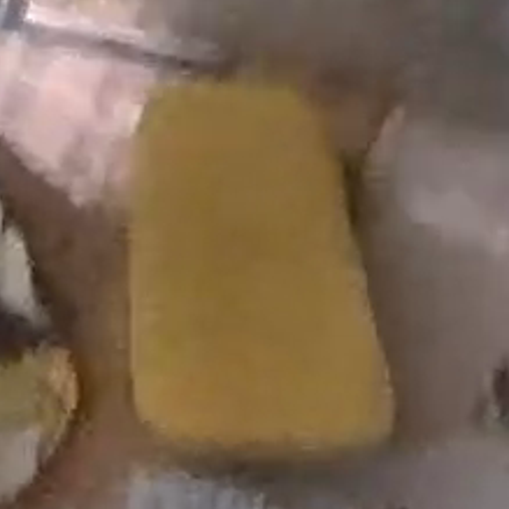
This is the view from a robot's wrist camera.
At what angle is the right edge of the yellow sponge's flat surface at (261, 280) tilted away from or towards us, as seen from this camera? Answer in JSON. {"direction": "towards", "degrees": 14}
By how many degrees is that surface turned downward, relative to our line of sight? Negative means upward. -18
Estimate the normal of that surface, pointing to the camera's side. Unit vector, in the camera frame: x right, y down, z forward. (-0.24, -0.32, -0.92)
